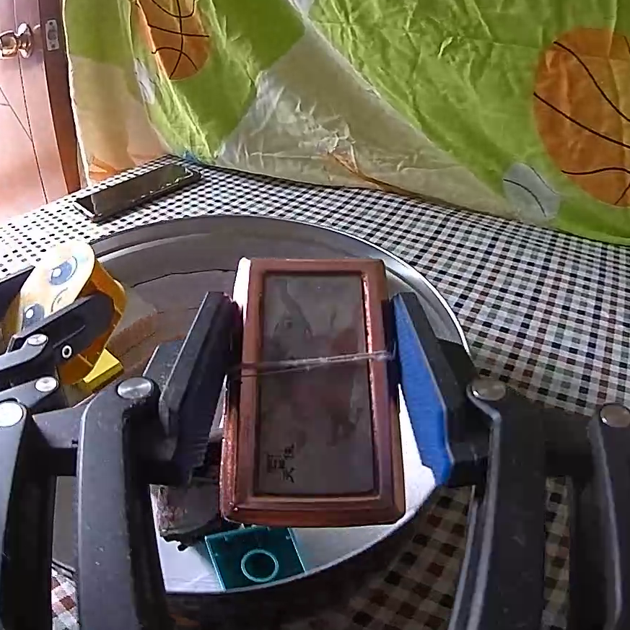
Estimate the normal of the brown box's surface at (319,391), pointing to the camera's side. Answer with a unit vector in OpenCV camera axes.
[0.03, -0.44, -0.90]
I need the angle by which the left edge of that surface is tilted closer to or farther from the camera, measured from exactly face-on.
closer by 3 degrees
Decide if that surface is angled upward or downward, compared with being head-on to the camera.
up
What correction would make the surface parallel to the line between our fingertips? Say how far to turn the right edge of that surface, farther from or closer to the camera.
turn it closer to the camera by 1 degree
